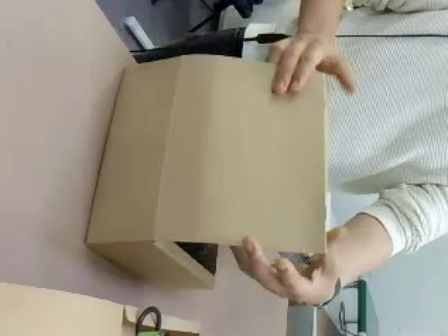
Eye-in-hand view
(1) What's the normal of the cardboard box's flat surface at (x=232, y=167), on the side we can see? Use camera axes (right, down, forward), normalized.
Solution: x=0.19, y=-0.33, z=-0.93
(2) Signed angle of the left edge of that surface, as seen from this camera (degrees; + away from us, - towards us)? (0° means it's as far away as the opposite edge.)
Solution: -13
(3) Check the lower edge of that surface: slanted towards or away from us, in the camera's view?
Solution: Towards us
